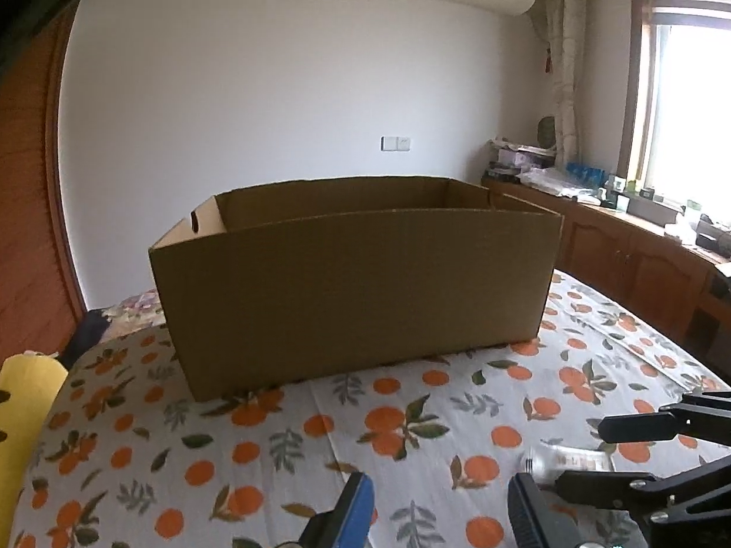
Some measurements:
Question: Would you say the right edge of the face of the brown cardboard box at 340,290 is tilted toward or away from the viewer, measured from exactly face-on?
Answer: Away

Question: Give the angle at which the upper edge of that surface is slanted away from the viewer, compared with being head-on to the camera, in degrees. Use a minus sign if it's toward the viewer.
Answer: -25

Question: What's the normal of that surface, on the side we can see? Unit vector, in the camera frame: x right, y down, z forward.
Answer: (0.24, 0.38, -0.89)

